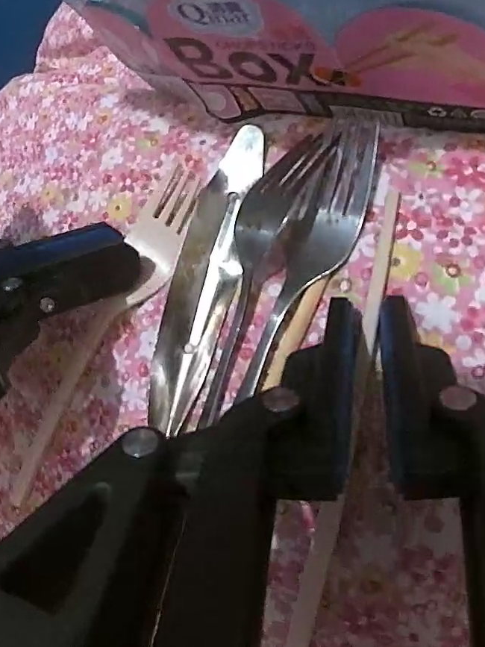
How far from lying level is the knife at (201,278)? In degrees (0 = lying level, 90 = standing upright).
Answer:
3 deg
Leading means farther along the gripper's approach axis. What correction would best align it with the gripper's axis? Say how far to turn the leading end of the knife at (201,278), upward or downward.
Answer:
turn it downward by 53 deg
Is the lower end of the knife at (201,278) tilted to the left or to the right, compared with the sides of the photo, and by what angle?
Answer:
to the left by 15 deg
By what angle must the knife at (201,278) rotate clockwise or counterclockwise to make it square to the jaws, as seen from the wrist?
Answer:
turn it counterclockwise by 13 deg
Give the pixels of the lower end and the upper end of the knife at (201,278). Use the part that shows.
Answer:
(165,434) and (248,123)
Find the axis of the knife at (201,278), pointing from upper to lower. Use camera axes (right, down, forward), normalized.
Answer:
[-0.24, 0.97, -0.06]
